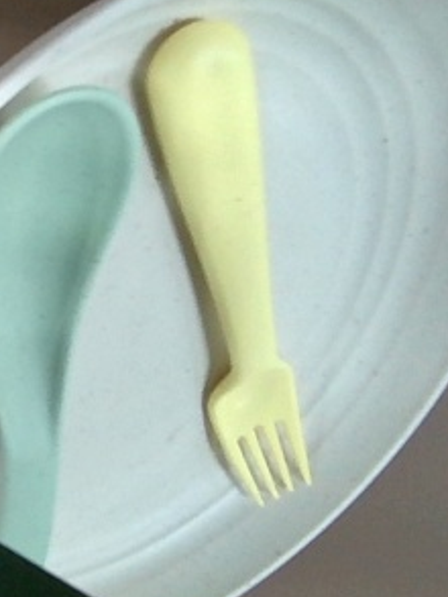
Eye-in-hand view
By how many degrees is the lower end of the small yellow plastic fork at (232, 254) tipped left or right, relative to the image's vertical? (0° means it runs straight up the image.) 10° right
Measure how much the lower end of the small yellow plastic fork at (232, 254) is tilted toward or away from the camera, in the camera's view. 38° away from the camera
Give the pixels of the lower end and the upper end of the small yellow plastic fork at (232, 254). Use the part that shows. (277, 504) and (189, 22)
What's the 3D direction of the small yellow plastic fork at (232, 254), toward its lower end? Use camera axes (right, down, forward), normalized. [0.12, 0.79, 0.61]
